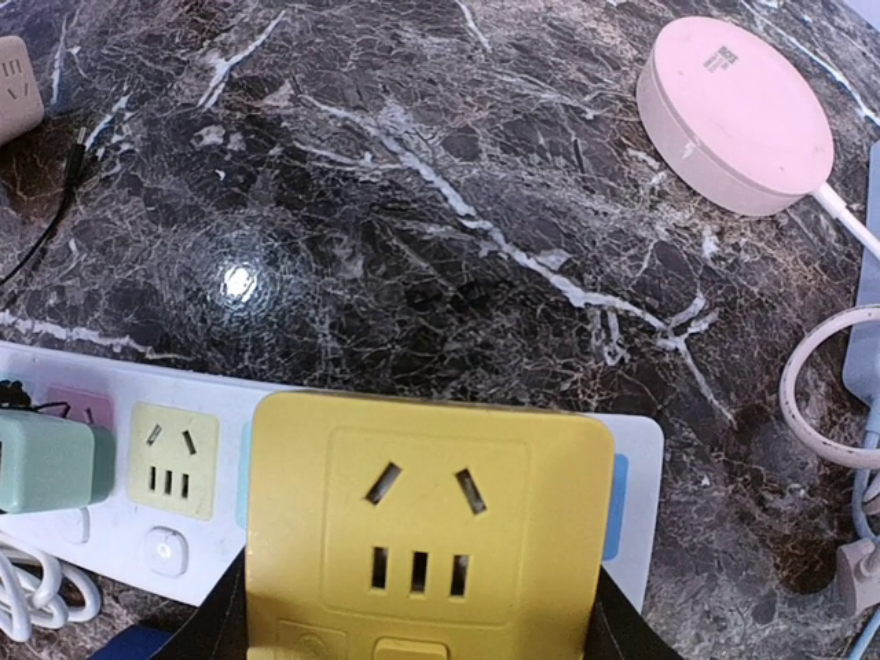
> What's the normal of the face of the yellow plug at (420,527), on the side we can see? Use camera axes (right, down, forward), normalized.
[-0.01, -0.13, -0.99]
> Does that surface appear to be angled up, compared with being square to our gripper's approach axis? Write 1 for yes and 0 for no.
1
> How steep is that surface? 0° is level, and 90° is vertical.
4 degrees
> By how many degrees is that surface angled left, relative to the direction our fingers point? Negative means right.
2
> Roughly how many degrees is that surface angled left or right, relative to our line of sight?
3 degrees left
